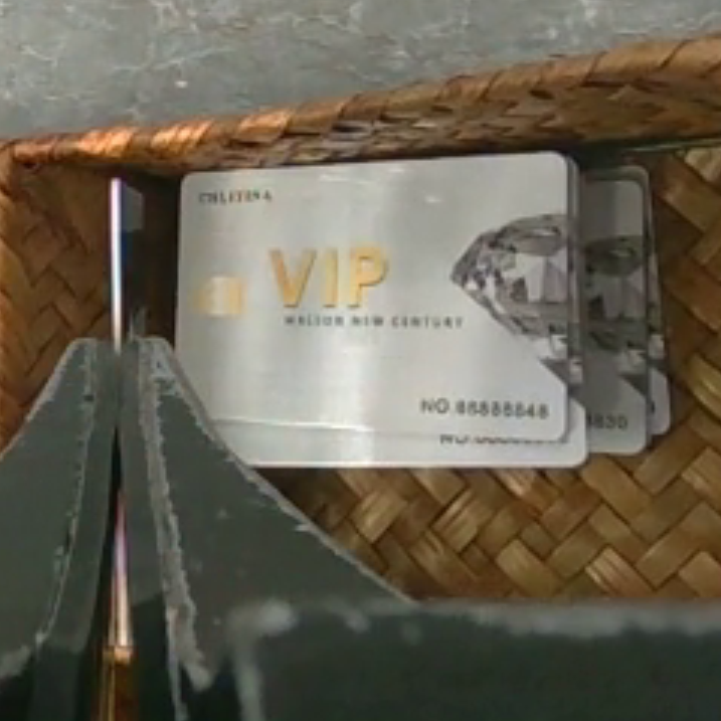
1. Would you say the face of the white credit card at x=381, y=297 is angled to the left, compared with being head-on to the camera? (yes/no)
Yes
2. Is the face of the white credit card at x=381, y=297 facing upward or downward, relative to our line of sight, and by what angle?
Up by 4 degrees
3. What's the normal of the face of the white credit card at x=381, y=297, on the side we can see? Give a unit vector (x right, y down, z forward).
[-0.38, -0.03, -0.92]
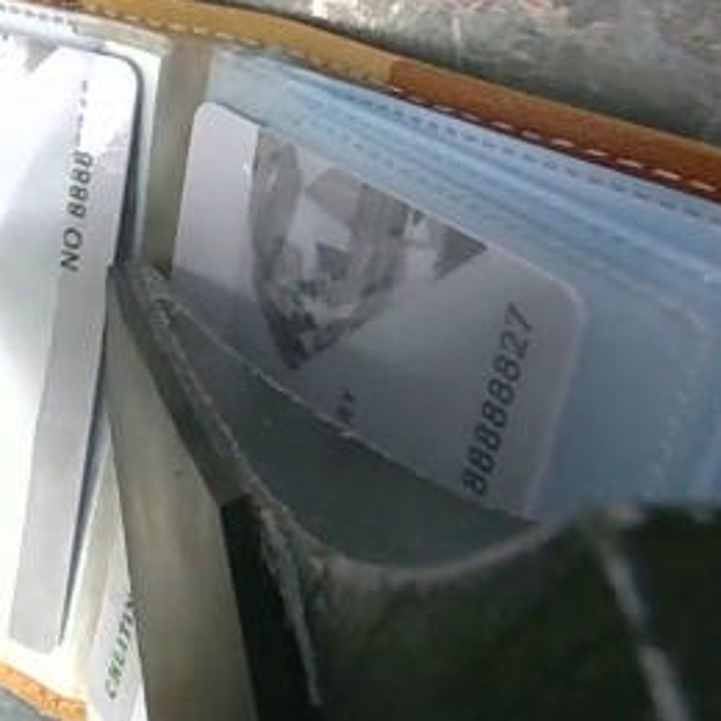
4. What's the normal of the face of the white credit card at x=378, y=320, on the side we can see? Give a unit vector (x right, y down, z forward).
[-0.43, 0.26, -0.87]
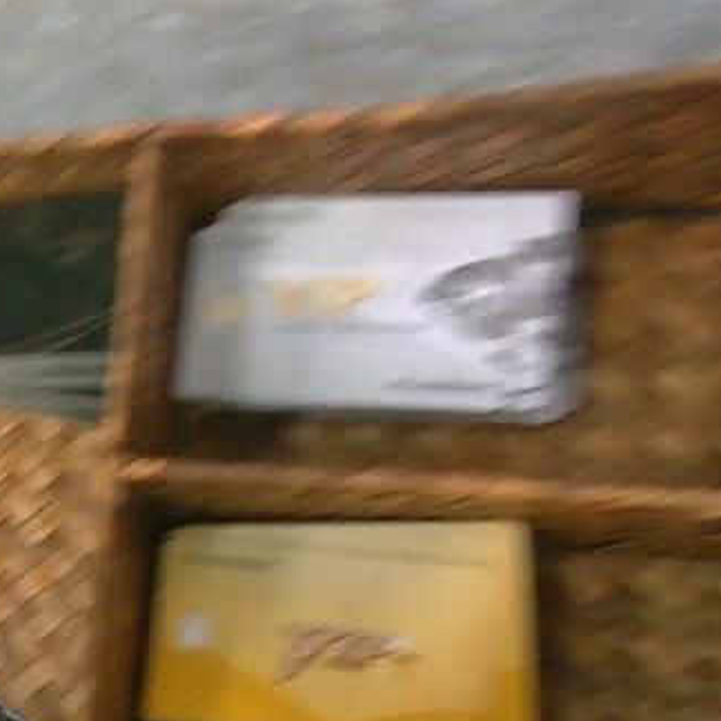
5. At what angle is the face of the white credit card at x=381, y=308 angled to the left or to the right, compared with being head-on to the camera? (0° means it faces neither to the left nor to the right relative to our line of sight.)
0 degrees
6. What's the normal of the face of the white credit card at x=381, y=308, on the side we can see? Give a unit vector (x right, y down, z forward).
[-0.01, -0.29, -0.96]
